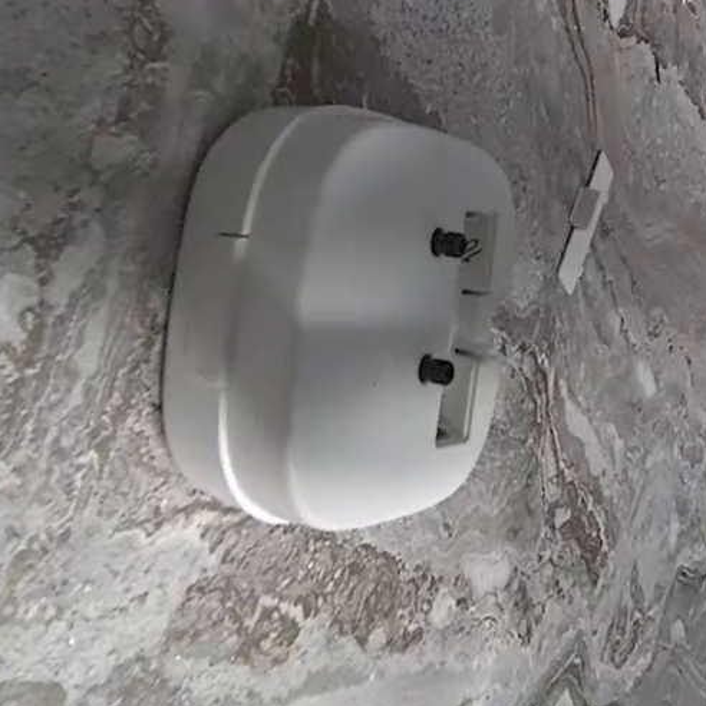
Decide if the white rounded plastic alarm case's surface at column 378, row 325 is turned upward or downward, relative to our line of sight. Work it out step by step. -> Normal (right, down, forward): (0.78, 0.14, -0.61)
Result: Downward
